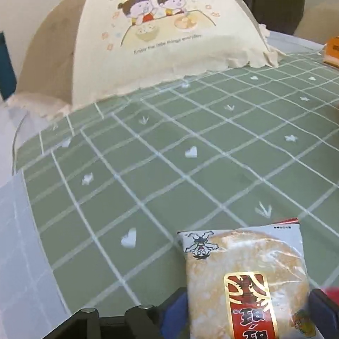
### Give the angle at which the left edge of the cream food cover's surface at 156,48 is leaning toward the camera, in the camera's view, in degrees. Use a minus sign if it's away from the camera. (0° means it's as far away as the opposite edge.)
5

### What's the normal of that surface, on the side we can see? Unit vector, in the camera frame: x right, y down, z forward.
(0.13, 0.06, -0.99)

